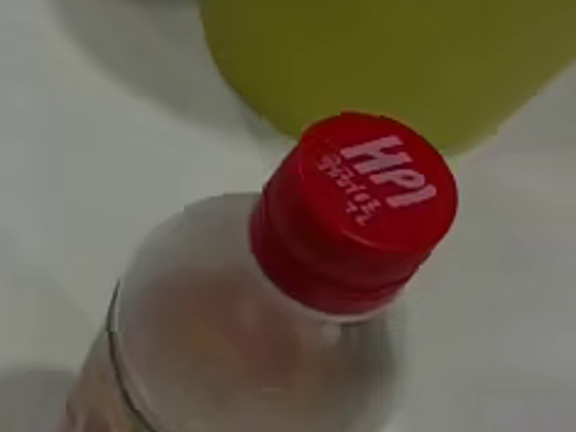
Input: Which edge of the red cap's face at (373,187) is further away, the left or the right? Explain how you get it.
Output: Normal (right, down, forward): x=0.32, y=-0.50, z=-0.80
Result: right
